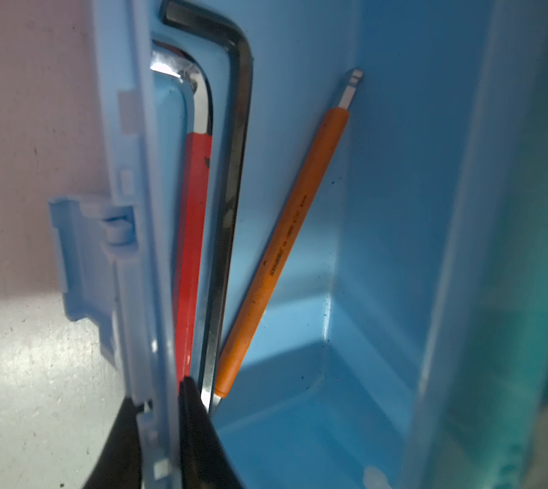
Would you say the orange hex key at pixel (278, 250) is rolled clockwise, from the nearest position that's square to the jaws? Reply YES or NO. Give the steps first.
Ends: upper (357, 69); lower (211, 404)
Axis, lower to upper (right, down, forward): [0.39, -0.92, 0.01]
Fingers: [-0.36, -0.46, 0.81]
Result: YES
